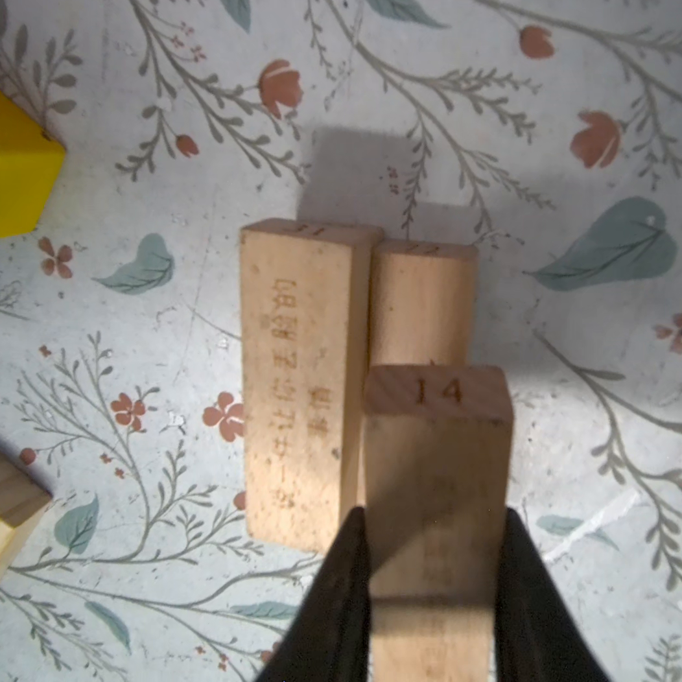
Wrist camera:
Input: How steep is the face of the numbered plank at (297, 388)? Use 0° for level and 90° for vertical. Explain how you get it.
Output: Normal (right, down, forward): x=-0.35, y=0.39, z=-0.85
Up: x=-0.34, y=0.39, z=-0.85
Result: 1°
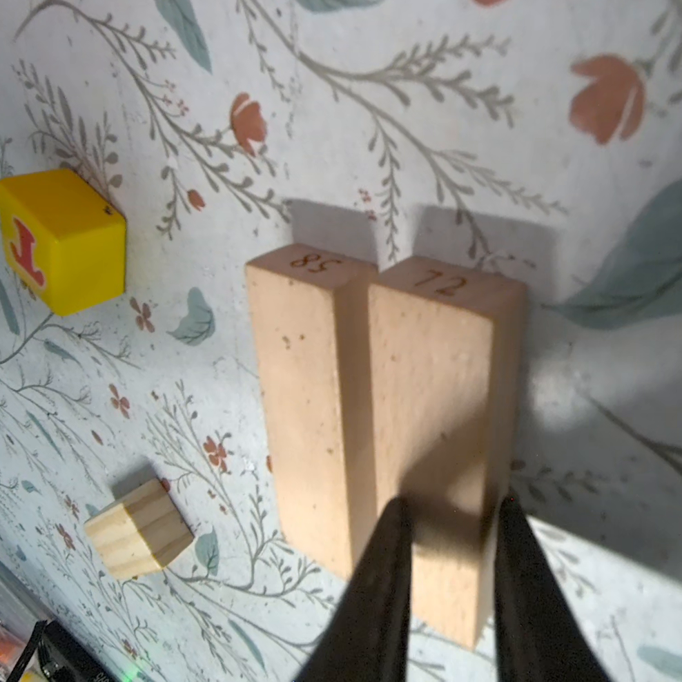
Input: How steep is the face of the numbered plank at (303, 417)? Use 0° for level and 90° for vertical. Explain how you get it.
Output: Normal (right, down, forward): x=-0.64, y=0.43, z=-0.63
Up: x=-0.64, y=0.43, z=-0.63
Result: 0°
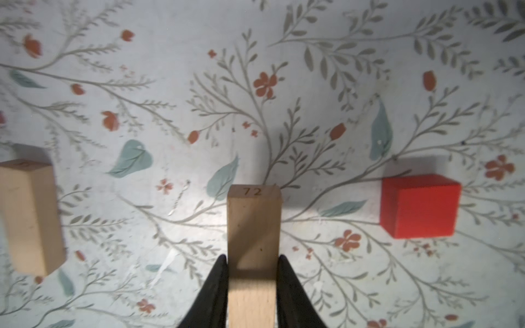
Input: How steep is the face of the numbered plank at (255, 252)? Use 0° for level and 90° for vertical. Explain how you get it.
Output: Normal (right, down, forward): x=0.02, y=0.23, z=-0.97
Up: x=-0.02, y=0.27, z=-0.96
Result: 4°
